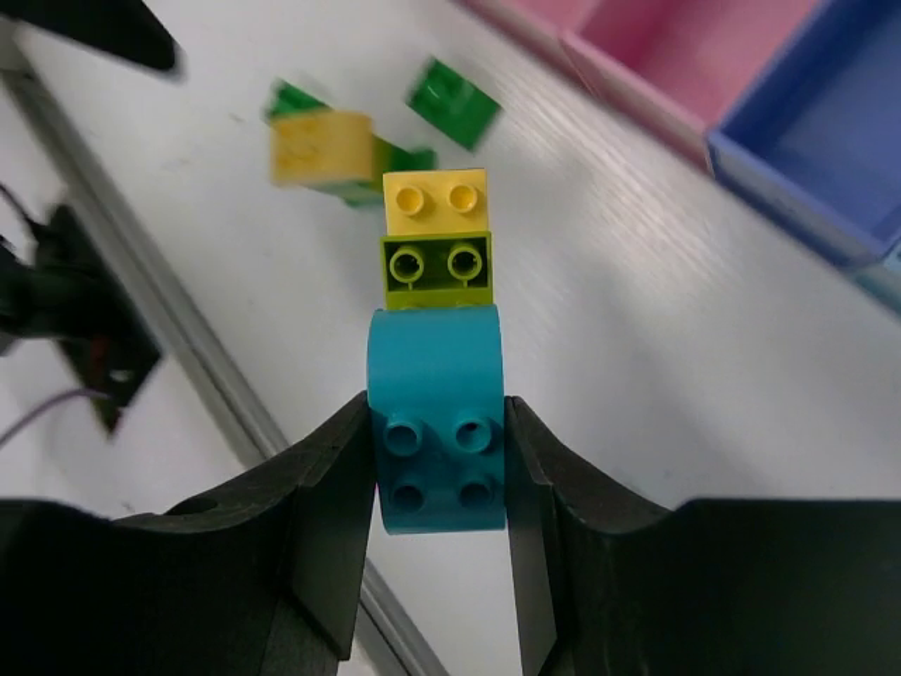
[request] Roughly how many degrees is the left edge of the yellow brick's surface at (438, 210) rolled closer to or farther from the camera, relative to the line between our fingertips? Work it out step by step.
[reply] Normal (right, down, forward): [0.00, 0.04, -1.00]
Line between the fingertips: [1.00, 0.00, -0.03]
Result: 2° closer
